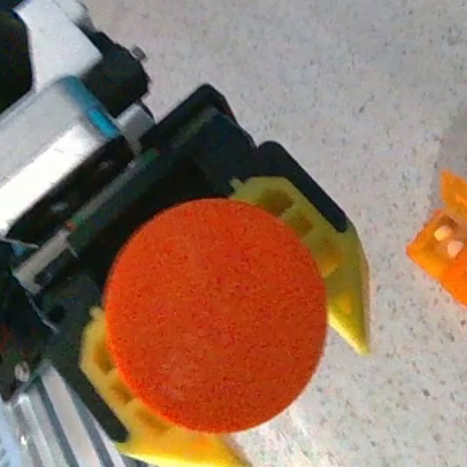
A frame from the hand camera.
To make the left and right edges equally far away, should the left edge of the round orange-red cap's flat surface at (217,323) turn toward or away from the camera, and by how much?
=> Turn it toward the camera by 4 degrees.
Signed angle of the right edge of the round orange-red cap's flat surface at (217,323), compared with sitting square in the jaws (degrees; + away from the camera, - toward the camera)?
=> -3
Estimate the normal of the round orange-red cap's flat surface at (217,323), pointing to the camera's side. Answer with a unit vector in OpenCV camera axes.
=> x=-0.04, y=-0.18, z=-0.98
